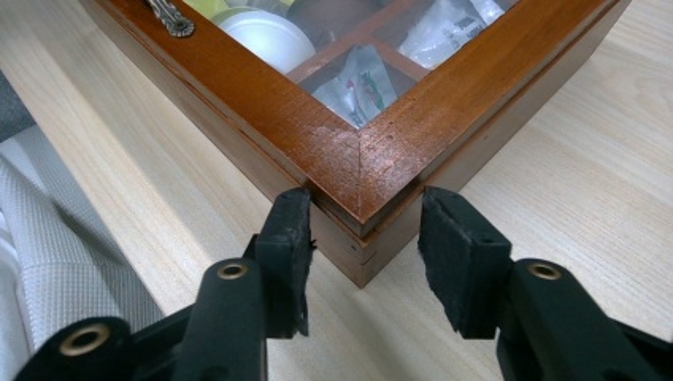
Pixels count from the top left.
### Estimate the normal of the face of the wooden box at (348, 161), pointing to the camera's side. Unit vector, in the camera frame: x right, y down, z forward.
[-0.05, -0.47, -0.88]

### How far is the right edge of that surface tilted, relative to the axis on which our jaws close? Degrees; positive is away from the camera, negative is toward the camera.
-3

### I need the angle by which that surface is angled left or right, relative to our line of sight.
Left by 1 degree

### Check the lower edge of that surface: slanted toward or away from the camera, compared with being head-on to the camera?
Toward the camera

